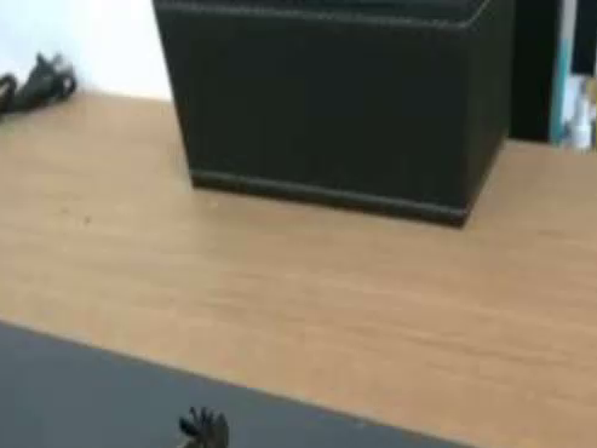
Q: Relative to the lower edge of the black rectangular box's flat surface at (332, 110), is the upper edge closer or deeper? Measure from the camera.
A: closer
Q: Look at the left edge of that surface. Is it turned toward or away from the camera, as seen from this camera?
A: away from the camera
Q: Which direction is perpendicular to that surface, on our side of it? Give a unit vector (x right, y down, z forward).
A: [-0.45, 0.43, -0.78]
